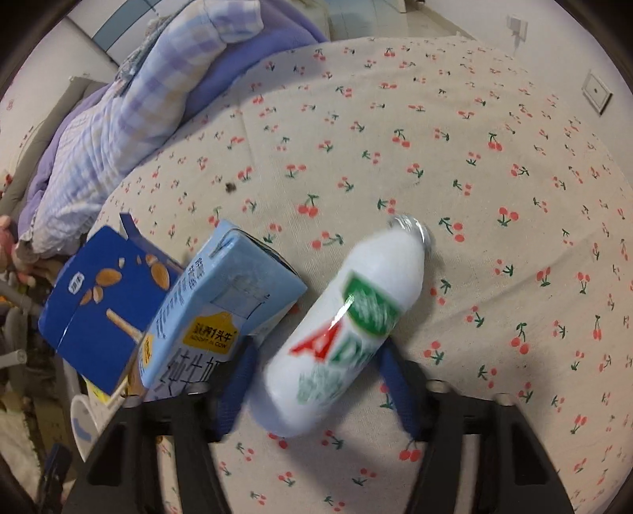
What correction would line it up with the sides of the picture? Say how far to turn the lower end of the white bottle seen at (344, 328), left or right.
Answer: Turn it right by 37°.
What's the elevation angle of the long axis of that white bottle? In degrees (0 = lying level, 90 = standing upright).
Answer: 1°.
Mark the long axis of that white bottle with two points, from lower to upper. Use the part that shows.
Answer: (263, 428) and (418, 221)
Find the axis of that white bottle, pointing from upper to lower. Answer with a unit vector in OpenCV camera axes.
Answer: x=-0.60, y=0.79, z=-0.13
